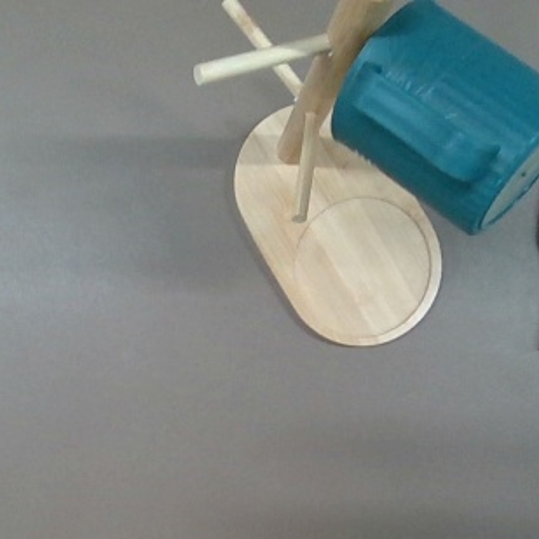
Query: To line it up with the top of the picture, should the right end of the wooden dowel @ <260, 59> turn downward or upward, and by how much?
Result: Turn it down by 14°
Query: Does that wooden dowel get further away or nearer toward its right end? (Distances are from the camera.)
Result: Further away
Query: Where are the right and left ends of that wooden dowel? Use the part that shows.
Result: <329, 42> and <194, 75>
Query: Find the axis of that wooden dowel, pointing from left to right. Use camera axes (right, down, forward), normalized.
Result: [0.84, -0.29, 0.47]
